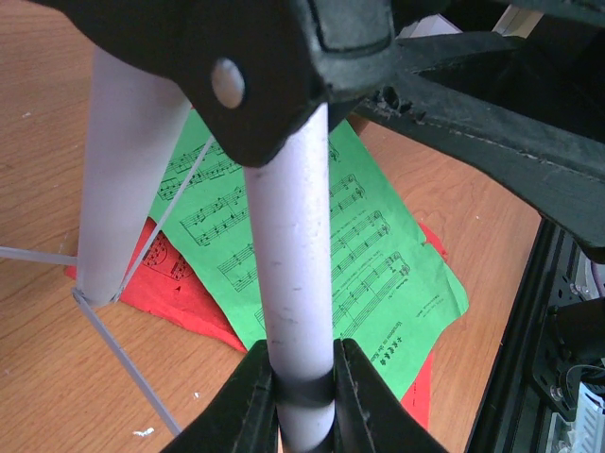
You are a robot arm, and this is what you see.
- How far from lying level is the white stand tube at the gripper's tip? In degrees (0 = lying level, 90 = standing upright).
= 43°
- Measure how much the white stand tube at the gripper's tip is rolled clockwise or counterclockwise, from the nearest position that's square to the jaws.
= 2° counterclockwise
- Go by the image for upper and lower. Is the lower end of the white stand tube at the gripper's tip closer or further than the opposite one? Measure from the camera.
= Further
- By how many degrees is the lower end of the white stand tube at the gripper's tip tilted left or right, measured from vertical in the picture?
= 4° right
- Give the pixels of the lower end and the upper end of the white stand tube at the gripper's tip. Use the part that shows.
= (307, 451) and (284, 107)
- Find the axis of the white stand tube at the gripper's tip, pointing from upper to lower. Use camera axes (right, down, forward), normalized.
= x=0.05, y=0.90, z=0.44
